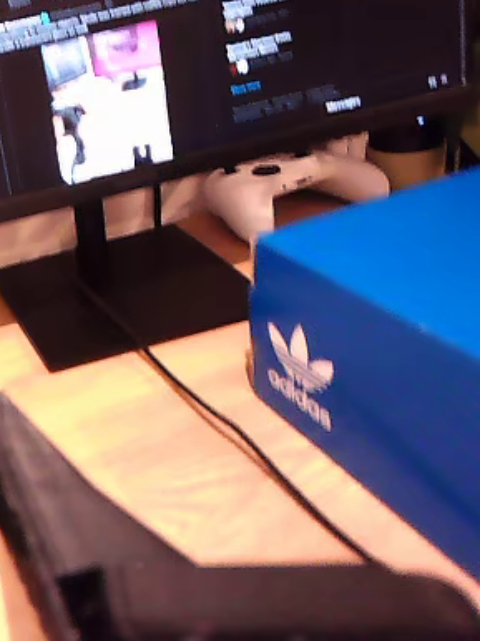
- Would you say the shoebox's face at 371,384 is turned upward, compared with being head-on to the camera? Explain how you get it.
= Normal (right, down, forward): (-0.84, 0.25, -0.48)
Result: no
